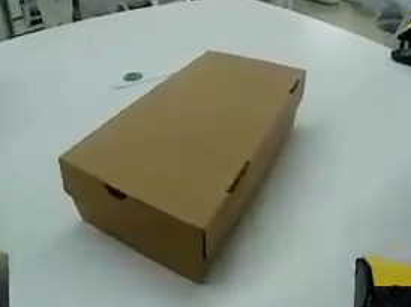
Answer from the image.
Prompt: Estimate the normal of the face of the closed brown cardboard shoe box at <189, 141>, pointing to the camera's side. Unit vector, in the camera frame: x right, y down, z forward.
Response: (0.00, -0.77, -0.64)

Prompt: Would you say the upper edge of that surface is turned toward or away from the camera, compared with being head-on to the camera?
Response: away from the camera

